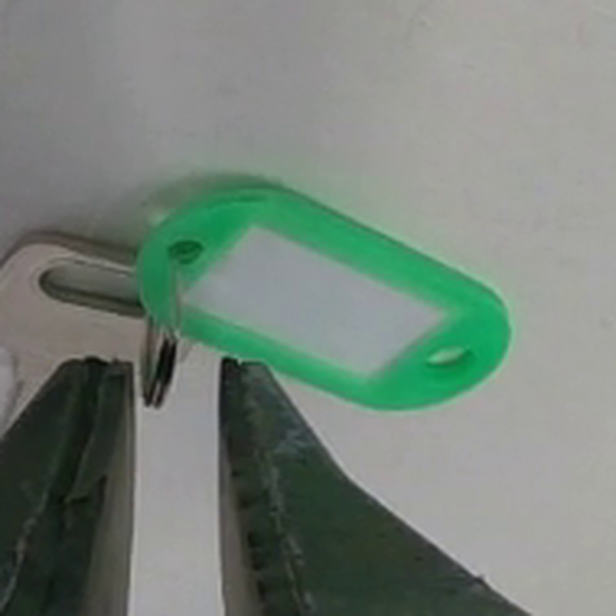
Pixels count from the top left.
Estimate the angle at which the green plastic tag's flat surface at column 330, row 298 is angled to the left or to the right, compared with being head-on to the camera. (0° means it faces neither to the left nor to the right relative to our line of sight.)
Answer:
7° right.
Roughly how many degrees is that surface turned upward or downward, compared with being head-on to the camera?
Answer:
49° down.
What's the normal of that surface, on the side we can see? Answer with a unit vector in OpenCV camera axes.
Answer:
x=0.07, y=0.75, z=-0.65
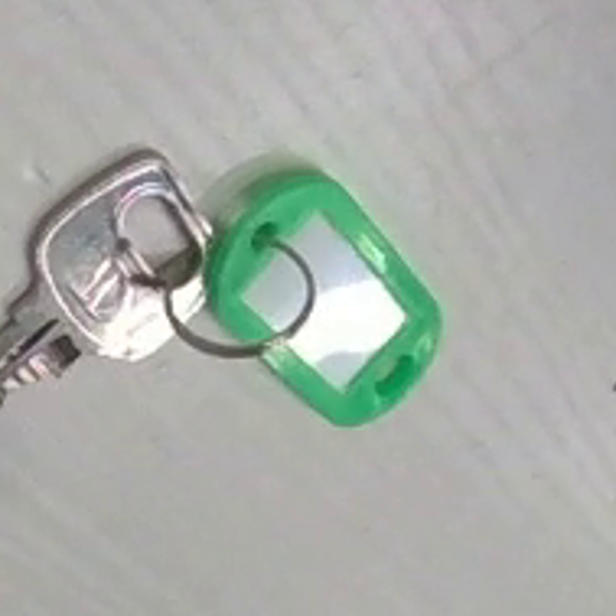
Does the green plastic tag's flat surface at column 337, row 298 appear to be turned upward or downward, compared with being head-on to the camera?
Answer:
Down.
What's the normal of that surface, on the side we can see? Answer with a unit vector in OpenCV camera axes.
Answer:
x=0.55, y=0.49, z=-0.68
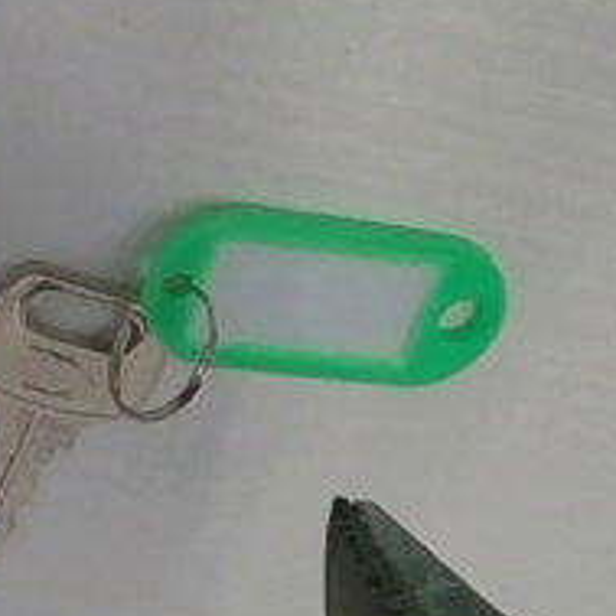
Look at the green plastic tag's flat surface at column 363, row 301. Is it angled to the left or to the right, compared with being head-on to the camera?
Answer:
Right.
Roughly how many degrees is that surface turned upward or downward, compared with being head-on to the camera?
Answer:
37° down.
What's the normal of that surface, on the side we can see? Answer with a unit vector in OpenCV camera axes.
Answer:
x=0.18, y=0.59, z=-0.79
